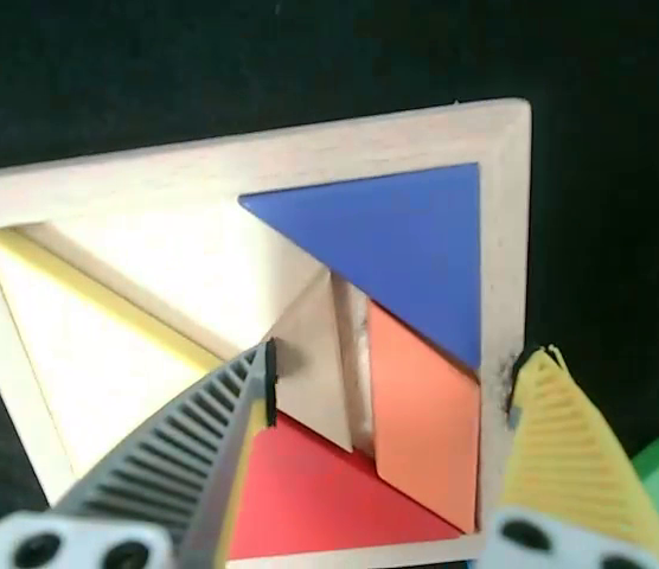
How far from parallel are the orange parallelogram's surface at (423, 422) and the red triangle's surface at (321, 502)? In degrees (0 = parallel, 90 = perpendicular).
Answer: 1 degree.
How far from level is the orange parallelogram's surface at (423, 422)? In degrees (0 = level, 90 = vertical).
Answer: 1 degree.
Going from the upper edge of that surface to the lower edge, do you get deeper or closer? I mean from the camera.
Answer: Deeper.
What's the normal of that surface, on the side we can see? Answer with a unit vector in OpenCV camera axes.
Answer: x=0.06, y=0.40, z=-0.91
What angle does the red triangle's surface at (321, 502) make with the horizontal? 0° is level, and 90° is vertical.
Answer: 1 degree.
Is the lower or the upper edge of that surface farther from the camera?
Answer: Lower.
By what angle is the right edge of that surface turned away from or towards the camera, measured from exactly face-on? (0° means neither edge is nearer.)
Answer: Away by 2 degrees.
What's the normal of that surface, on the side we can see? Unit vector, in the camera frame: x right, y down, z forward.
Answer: x=0.05, y=0.41, z=-0.91
